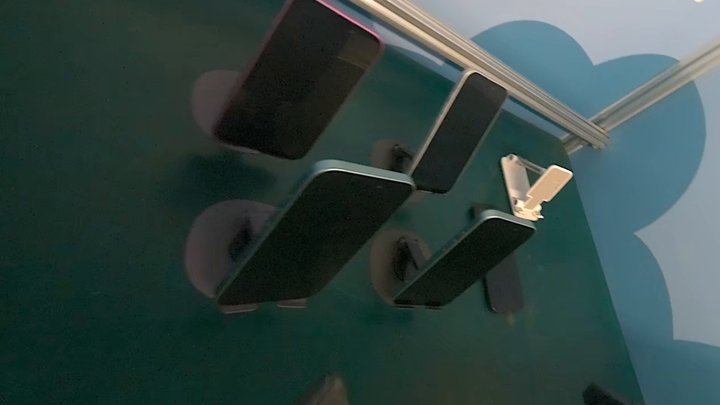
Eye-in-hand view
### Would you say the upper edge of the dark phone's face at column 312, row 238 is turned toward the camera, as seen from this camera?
Yes.

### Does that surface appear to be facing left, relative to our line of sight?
No.

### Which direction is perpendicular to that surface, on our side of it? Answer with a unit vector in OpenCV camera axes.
x=0.22, y=0.80, z=-0.56

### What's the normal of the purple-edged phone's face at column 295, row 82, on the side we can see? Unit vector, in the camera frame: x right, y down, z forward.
x=0.10, y=0.76, z=-0.64

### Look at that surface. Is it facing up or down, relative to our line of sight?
Down.

